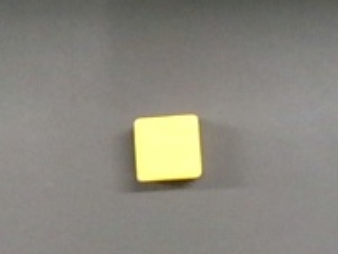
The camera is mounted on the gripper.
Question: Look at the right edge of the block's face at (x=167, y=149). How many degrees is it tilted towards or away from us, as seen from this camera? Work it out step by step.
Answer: Normal (right, down, forward): [-0.02, -0.10, -1.00]
Result: Towards by 1°.

